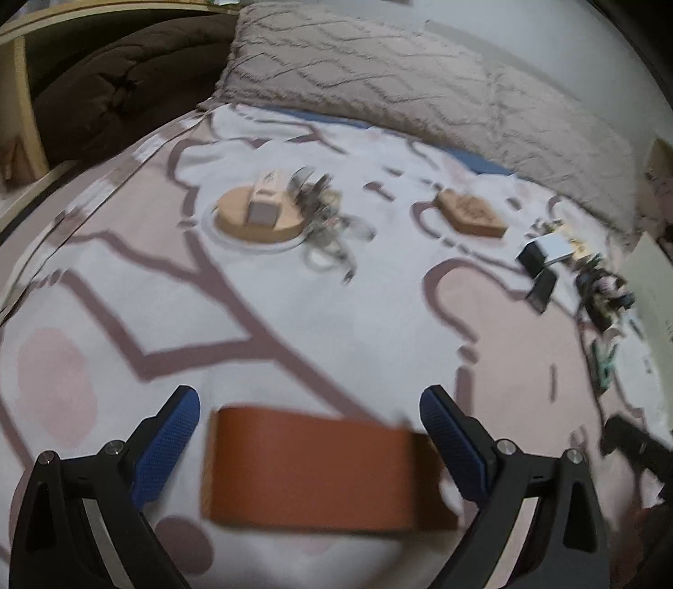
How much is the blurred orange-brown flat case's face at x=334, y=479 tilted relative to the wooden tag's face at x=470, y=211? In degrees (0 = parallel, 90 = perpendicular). 13°
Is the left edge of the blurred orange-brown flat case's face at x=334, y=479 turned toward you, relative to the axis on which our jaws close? Yes
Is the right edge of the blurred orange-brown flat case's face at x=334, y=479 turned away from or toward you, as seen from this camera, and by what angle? 18° away
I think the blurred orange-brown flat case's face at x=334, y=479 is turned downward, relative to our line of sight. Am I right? No
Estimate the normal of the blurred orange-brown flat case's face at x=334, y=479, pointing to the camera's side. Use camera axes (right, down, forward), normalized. [0.29, -0.71, -0.64]
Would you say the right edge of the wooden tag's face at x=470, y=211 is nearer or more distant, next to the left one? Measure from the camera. More distant
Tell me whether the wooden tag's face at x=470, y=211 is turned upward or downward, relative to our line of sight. Up
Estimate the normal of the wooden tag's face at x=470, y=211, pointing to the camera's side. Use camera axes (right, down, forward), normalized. [0.11, -0.64, -0.76]
